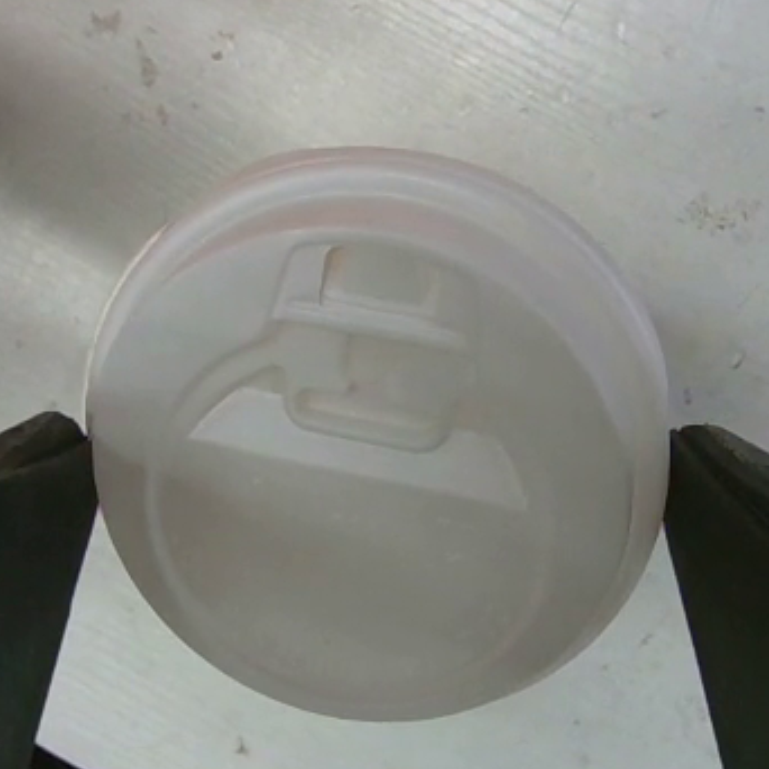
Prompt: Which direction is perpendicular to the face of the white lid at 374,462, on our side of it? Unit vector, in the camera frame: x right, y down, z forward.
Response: (-0.14, 0.35, -0.93)

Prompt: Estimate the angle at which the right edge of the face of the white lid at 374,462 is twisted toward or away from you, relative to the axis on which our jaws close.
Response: Toward by 8°.

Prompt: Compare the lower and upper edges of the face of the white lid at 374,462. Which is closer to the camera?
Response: Upper.

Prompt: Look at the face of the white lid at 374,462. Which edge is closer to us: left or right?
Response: Right.

